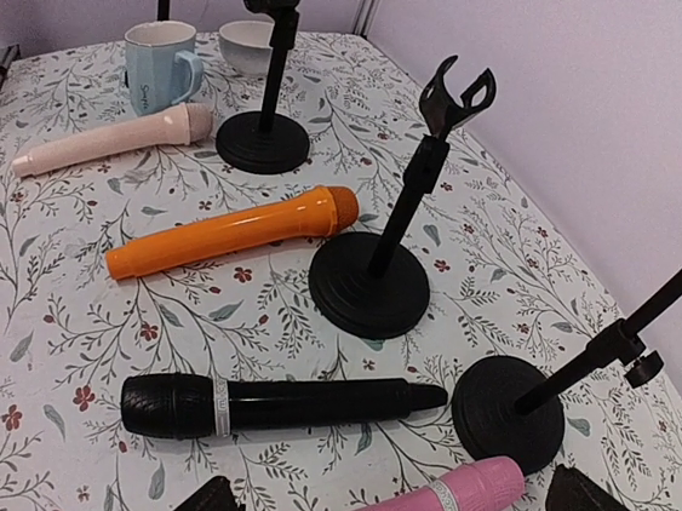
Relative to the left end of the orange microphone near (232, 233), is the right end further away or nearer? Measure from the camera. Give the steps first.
Ends: right (357, 203); left (108, 269)
Axis, left to right (right, down, forward): [0.89, -0.25, 0.39]
Result: further away

